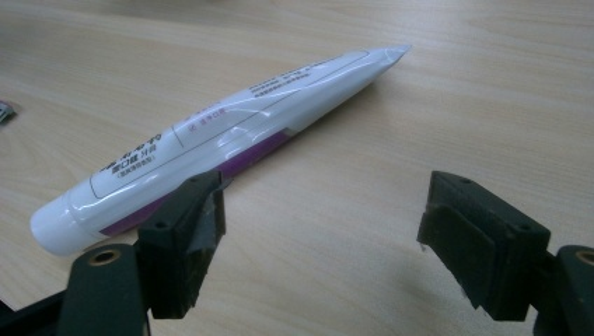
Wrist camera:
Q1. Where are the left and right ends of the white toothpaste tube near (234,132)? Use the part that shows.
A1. (36,238) and (405,41)

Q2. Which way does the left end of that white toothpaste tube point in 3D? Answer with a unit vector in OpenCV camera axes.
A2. [-0.87, 0.49, -0.11]

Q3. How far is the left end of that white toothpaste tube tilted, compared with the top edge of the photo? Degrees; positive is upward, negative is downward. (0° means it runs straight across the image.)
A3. -28

